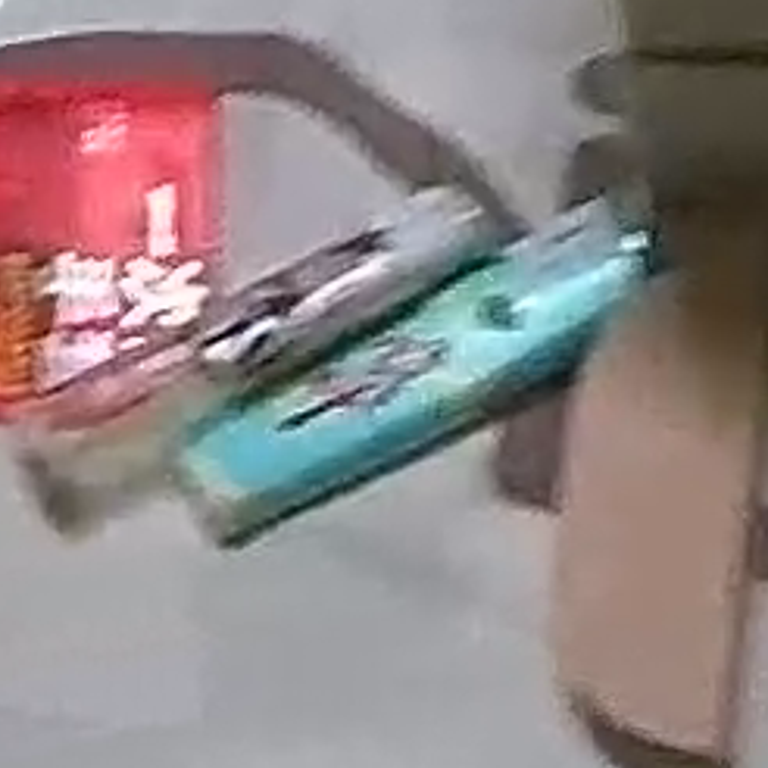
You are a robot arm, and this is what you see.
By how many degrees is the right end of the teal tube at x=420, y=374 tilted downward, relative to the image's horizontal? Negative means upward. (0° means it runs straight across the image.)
-31
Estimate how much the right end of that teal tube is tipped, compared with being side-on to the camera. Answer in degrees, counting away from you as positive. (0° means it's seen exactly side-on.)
5
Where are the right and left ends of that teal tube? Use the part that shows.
x=647, y=231 and x=189, y=506
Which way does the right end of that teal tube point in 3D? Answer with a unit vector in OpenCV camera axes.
x=0.83, y=-0.55, z=0.06
